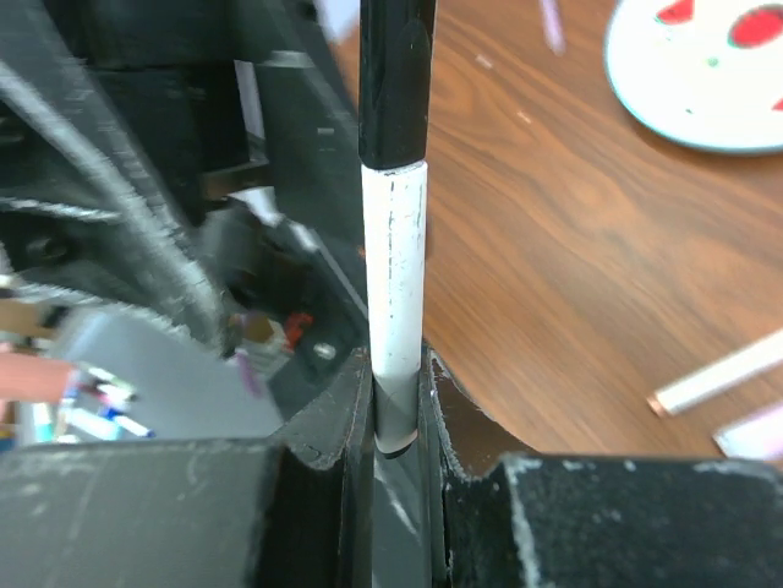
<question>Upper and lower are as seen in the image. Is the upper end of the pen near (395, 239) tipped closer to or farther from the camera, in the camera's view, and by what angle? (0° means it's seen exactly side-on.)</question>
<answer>38° closer to the camera.</answer>
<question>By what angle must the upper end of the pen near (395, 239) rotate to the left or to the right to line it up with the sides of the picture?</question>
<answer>Turn it 1° to the right.</answer>
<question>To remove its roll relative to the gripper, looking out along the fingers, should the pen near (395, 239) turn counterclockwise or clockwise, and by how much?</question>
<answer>0°.</answer>
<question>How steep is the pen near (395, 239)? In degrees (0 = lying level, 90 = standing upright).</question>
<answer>47°.</answer>
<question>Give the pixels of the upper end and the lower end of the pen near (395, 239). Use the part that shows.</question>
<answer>(392, 0) and (398, 453)</answer>
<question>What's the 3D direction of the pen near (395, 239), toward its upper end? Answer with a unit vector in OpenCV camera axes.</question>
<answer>[-0.02, -0.80, -0.60]</answer>
